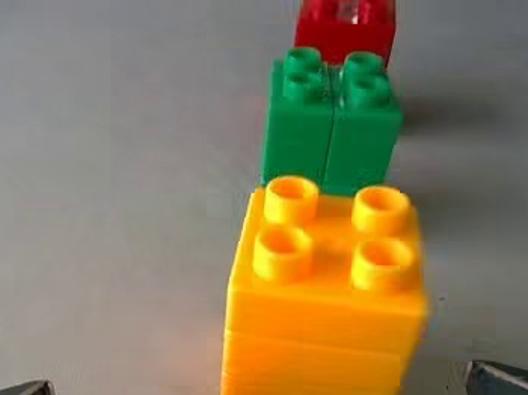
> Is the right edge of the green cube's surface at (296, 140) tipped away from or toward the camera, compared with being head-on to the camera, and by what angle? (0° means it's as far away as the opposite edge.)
1 degree toward the camera
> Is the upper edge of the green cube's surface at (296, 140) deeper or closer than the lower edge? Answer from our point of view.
closer
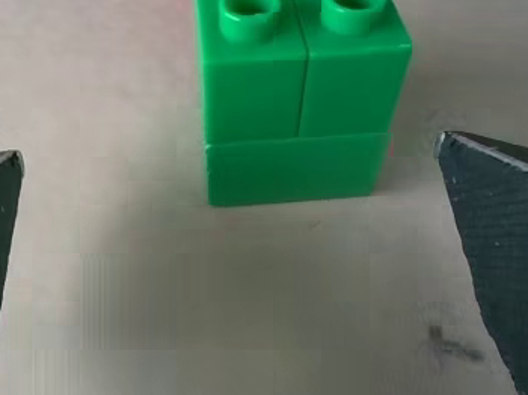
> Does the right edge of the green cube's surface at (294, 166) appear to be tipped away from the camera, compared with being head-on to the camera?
yes
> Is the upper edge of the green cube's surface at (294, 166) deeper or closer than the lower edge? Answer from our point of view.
closer
